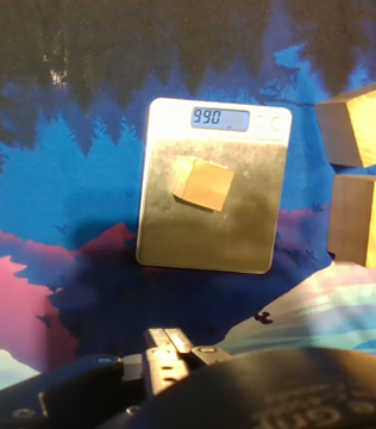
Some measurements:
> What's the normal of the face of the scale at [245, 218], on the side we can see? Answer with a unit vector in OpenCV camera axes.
(0.21, 0.15, -0.97)
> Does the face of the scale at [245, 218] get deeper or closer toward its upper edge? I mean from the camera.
Closer.
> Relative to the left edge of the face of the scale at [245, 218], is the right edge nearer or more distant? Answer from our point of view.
More distant.
